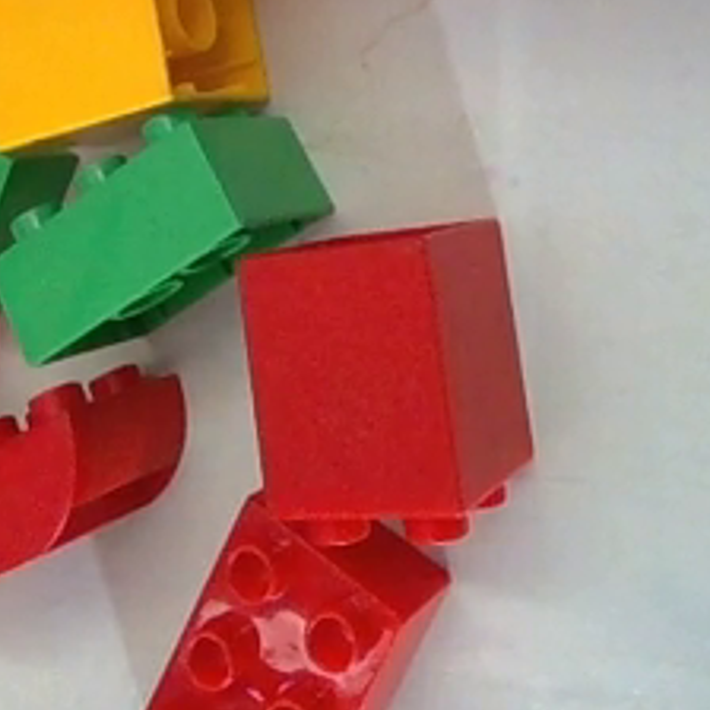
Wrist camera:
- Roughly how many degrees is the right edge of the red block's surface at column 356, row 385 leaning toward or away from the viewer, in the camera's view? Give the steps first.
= Normal (right, down, forward): (-0.43, 0.18, -0.89)
Result: Toward by 26°
